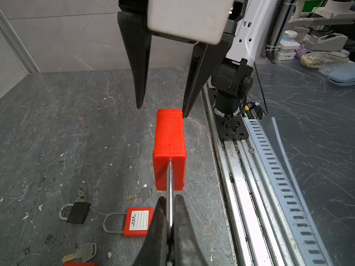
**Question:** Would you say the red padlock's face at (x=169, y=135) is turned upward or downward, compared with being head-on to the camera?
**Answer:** up

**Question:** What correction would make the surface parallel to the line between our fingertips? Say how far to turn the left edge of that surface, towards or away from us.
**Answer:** 0°

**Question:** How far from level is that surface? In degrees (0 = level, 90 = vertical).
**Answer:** 8°

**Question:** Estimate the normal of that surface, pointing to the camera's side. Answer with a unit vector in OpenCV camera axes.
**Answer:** [0.02, -0.74, -0.67]

